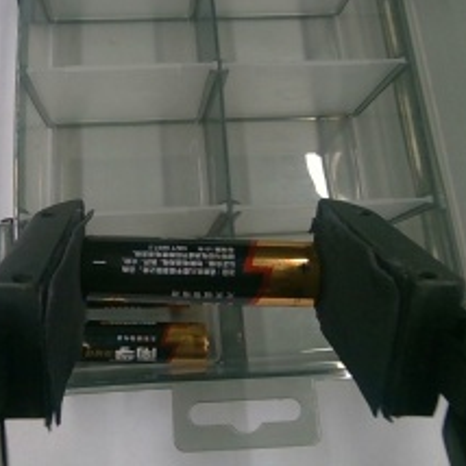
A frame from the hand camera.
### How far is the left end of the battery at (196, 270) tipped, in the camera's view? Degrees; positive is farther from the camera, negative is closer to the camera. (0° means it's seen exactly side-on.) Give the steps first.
Ends: left (81, 268); right (316, 272)
Axis, right to left (right, down, forward): [-0.99, -0.01, -0.16]
Result: -5

